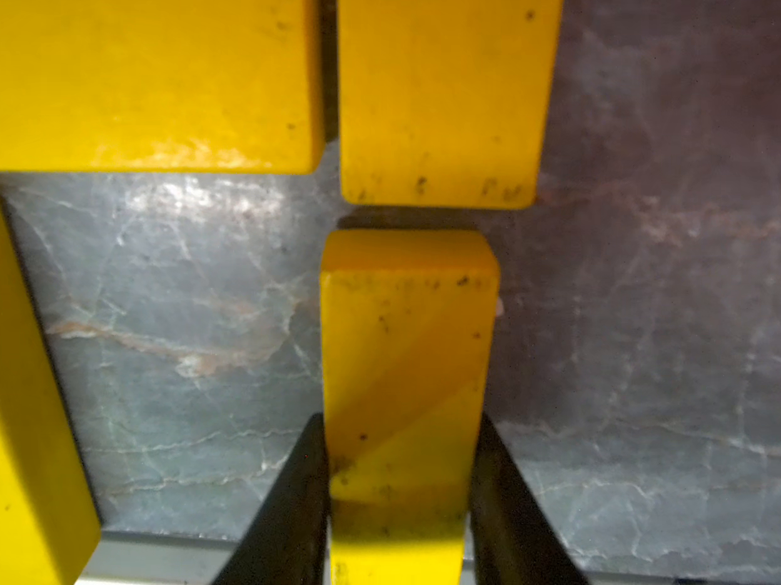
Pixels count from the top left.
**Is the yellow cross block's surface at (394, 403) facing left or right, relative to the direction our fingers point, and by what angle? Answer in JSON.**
{"direction": "right", "degrees": 7}

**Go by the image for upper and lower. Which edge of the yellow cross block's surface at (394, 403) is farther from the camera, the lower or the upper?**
The lower edge

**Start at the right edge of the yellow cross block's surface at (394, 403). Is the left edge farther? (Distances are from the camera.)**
Nope

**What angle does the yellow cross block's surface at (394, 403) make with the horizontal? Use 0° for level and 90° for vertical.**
7°

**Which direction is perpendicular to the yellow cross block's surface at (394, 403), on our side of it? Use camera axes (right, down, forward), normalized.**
x=0.10, y=0.54, z=-0.83

